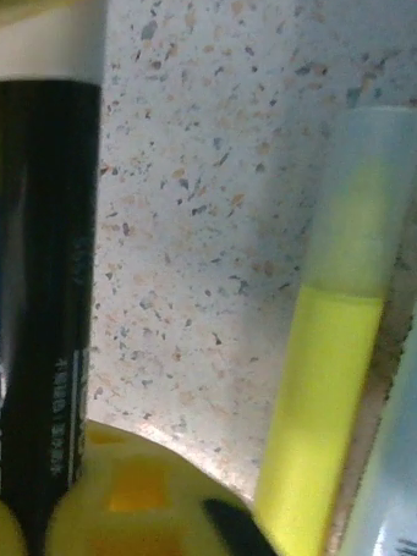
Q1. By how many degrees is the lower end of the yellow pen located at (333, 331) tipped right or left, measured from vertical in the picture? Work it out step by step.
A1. Ends: lower (283, 555); upper (382, 106)
Result: 12 degrees left

